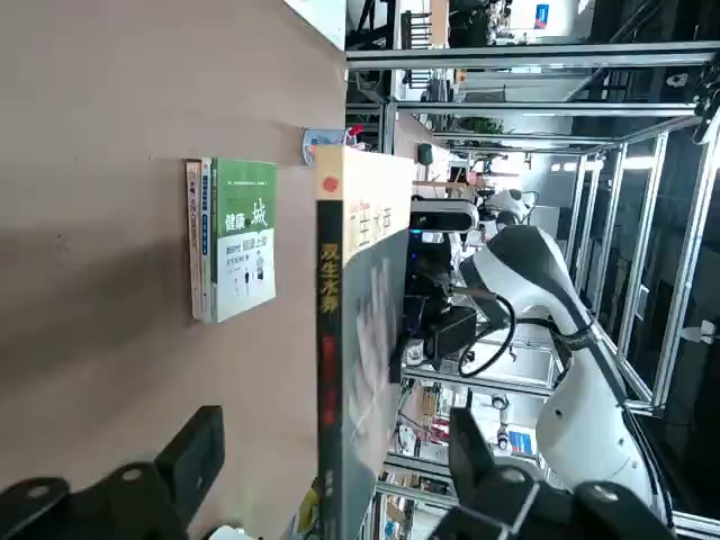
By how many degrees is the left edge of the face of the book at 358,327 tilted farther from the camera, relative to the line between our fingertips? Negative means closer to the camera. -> -78
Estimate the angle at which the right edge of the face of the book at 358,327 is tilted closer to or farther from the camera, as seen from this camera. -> Farther from the camera by 77°.
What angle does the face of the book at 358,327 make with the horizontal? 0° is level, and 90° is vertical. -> 4°.
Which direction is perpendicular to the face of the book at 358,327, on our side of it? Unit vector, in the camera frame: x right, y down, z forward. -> x=0.97, y=0.05, z=-0.22
